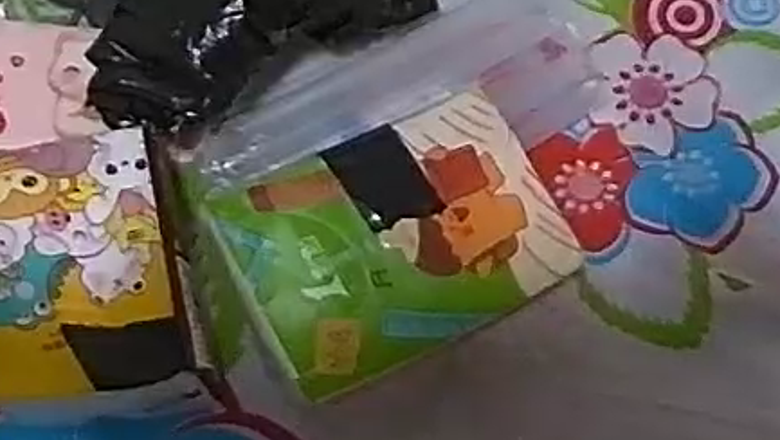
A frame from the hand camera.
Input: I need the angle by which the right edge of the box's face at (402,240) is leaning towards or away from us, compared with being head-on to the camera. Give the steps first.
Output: Normal (right, down, forward): (0.16, -0.15, -0.98)
Result: Away from us by 10 degrees.
